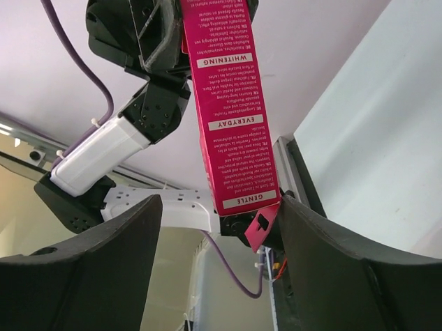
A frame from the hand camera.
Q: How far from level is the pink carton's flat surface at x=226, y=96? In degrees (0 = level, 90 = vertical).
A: 82°
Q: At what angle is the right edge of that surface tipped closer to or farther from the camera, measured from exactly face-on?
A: farther by 7°
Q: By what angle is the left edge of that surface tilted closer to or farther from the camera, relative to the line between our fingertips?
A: closer by 6°
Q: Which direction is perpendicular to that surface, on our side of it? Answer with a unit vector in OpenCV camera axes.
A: [0.10, -0.02, -0.99]
